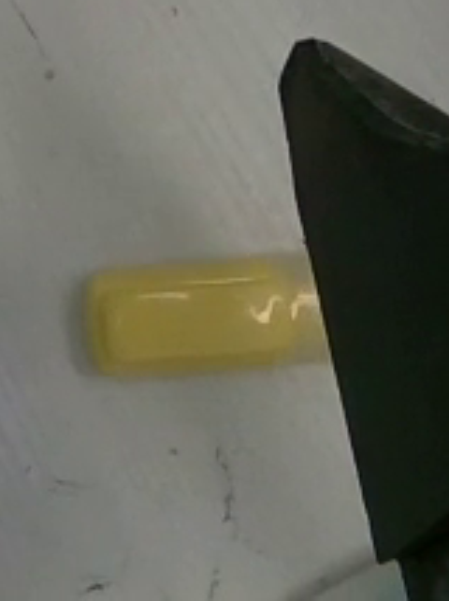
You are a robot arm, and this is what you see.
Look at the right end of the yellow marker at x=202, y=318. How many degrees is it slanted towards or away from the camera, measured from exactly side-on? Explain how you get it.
Ends: right x=320, y=306; left x=86, y=329
Axis, left to right (right, down, forward): [0.99, -0.12, 0.09]
Result: 4 deg away
